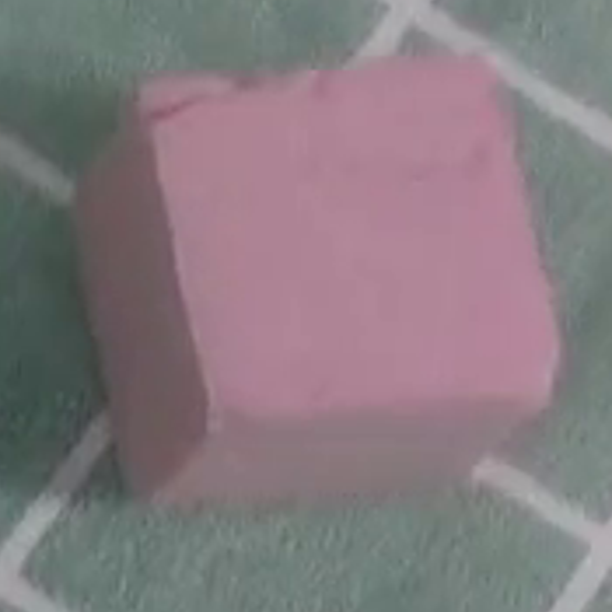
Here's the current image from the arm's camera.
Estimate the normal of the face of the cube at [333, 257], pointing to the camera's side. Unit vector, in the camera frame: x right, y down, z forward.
[0.26, -0.32, -0.91]
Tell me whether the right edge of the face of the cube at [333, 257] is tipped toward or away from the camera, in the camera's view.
away
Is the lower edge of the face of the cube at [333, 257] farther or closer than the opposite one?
closer
